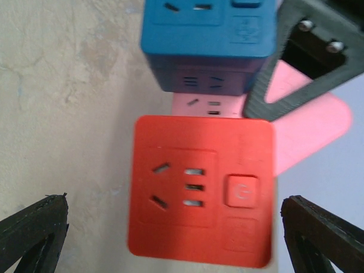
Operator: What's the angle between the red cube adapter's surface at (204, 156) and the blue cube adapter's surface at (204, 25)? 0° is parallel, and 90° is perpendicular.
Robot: 3°.
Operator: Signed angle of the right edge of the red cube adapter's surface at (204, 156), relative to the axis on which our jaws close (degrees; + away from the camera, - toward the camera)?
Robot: -8
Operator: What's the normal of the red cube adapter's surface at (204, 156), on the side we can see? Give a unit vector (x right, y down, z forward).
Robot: (-0.11, -0.07, -0.99)
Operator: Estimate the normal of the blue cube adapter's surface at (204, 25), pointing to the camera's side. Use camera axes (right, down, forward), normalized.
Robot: (-0.09, -0.02, -1.00)
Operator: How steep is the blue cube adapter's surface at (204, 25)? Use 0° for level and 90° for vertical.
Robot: 55°.
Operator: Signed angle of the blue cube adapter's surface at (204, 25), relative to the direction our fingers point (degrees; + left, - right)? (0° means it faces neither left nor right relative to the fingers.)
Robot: 8
